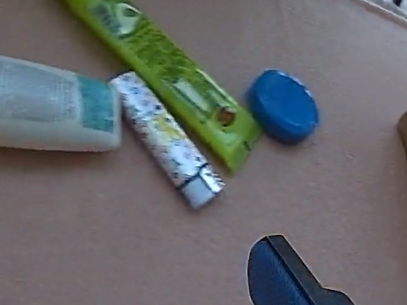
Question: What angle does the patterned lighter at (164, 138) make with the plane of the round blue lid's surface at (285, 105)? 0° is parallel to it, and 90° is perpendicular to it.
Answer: 1 degree.

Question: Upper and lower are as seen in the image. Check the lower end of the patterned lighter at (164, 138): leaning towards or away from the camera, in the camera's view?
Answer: Towards the camera.

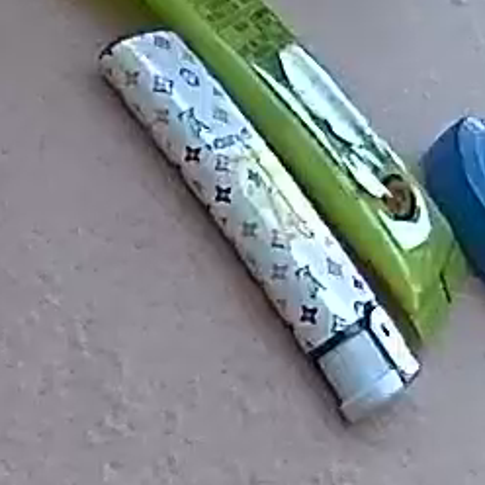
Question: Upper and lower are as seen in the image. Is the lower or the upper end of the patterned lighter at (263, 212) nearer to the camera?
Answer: The lower end.

